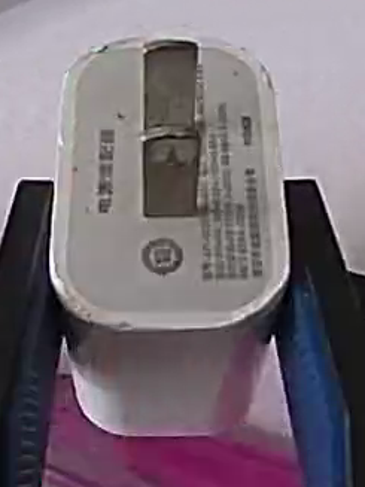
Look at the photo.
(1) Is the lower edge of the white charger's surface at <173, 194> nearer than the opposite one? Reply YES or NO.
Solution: YES
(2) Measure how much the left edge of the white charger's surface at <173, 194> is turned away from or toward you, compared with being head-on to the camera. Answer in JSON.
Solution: {"direction": "toward", "degrees": 1}
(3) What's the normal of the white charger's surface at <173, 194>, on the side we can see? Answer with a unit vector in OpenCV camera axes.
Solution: x=0.02, y=-0.44, z=-0.90
